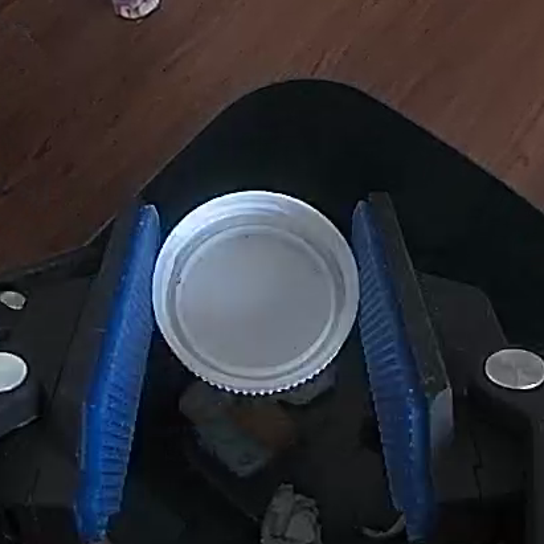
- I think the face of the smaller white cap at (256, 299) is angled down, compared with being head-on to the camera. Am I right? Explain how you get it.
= Normal (right, down, forward): x=0.07, y=-0.22, z=-0.97
Result: no
